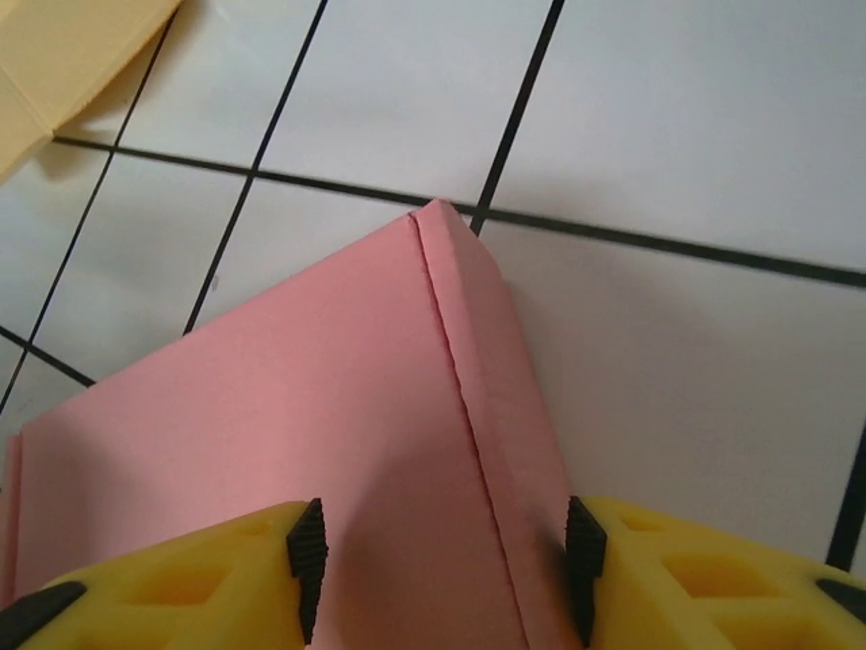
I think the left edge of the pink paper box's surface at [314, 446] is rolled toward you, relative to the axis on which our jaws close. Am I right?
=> no
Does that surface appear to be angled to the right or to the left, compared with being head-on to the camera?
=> to the left
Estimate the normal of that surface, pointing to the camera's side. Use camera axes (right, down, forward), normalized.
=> x=-0.48, y=-0.23, z=-0.85
